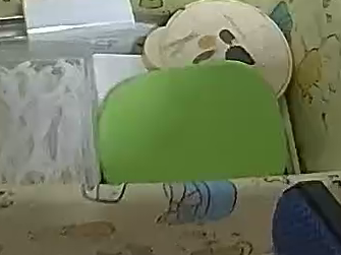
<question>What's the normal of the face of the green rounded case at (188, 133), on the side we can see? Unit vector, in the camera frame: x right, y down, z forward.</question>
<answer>(0.09, -0.35, -0.93)</answer>
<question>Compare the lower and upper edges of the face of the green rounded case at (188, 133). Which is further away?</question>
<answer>The upper edge.</answer>
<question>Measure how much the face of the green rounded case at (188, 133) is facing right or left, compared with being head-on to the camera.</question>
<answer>Right by 7°.</answer>
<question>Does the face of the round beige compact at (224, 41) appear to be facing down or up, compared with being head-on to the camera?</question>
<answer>Up.</answer>
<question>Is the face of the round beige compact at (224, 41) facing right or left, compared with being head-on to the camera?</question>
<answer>Right.</answer>
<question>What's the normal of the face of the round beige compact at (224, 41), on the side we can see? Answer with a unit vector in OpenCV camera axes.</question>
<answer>(0.20, -0.42, -0.89)</answer>
